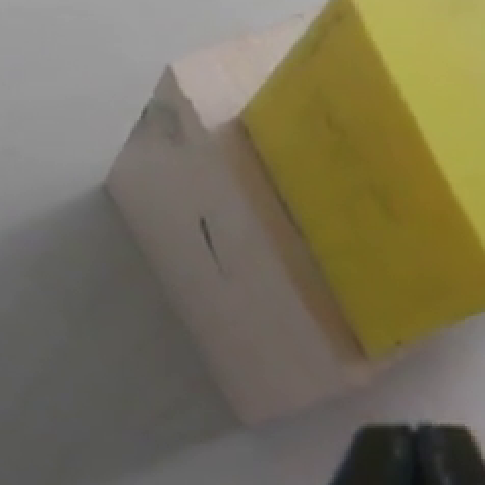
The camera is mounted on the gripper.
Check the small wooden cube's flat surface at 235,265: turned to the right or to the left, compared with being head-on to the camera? Left.
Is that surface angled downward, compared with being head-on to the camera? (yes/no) Yes.
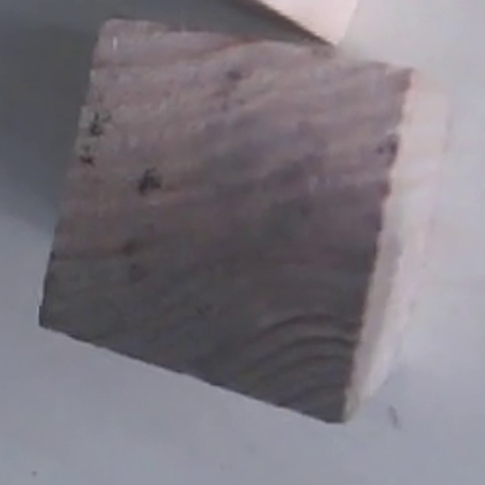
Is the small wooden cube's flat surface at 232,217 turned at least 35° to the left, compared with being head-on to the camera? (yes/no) No.
